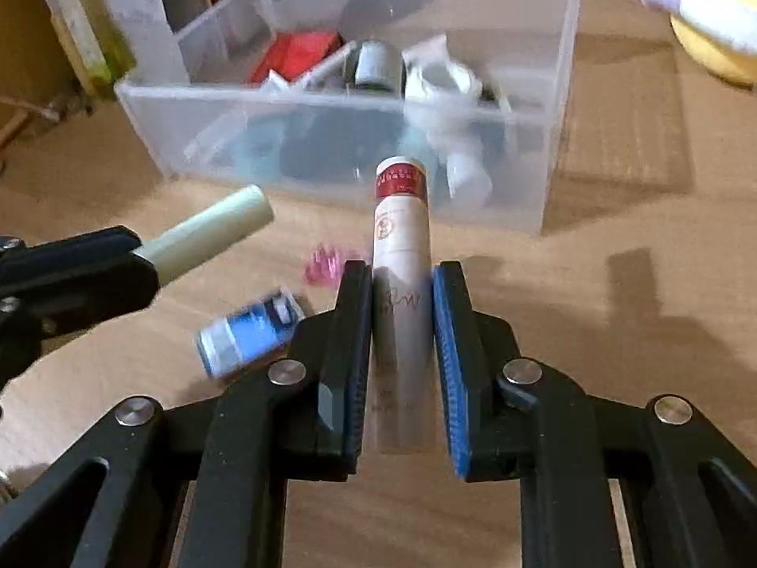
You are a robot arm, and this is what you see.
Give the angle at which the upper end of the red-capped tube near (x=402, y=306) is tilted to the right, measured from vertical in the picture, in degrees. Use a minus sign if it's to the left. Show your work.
Ends: upper (x=400, y=156); lower (x=403, y=454)
Result: -1
